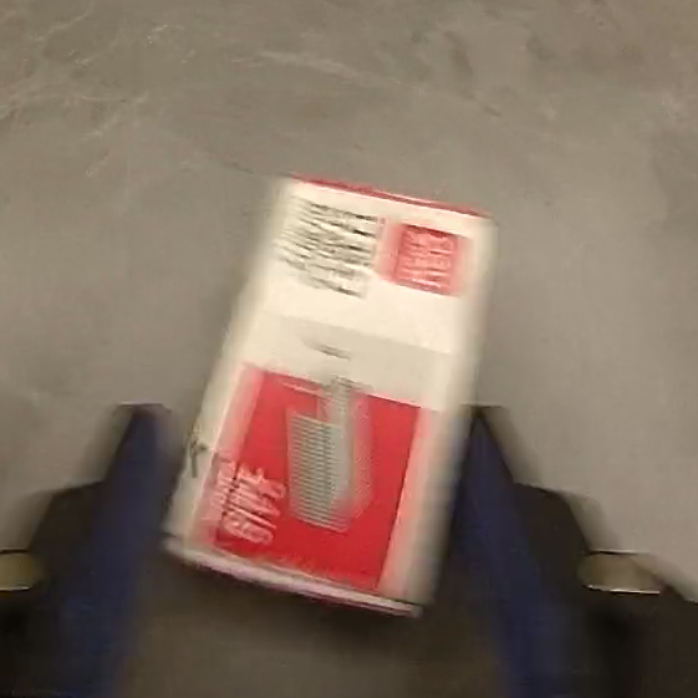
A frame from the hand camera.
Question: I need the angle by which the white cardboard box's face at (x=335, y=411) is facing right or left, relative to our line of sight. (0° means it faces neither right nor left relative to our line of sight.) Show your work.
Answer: Normal (right, down, forward): [0.01, -0.35, -0.94]
Result: 0°

